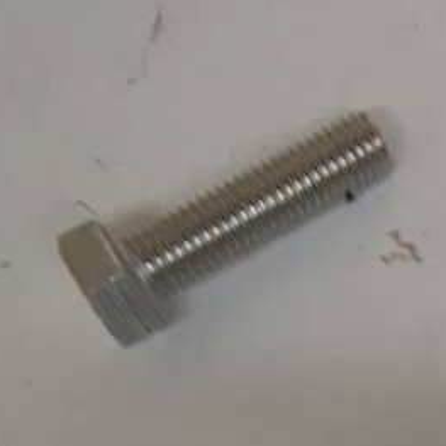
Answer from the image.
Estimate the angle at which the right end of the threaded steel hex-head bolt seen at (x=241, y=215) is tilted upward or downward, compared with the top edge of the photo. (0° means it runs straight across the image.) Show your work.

Ends: right (x=388, y=131); left (x=87, y=304)
Result: Upward by 30 degrees

